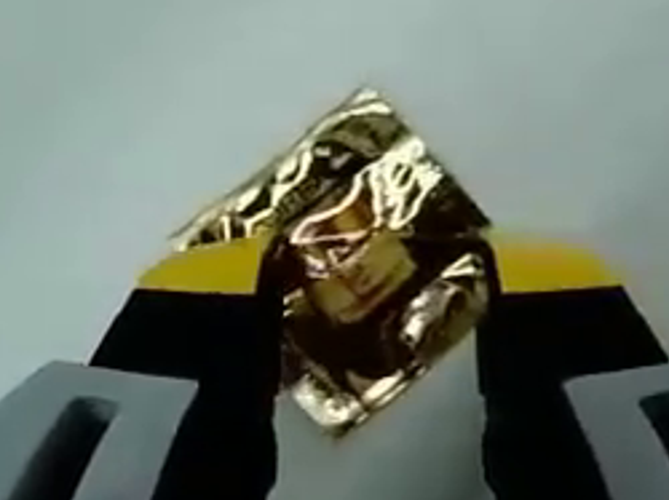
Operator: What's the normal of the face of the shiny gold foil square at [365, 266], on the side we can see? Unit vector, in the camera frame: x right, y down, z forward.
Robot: x=-0.08, y=0.01, z=-1.00
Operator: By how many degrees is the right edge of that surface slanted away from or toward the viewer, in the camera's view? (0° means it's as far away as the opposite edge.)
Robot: 1 degree toward
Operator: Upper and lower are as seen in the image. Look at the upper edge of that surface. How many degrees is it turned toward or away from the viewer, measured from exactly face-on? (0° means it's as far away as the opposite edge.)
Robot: 2 degrees toward
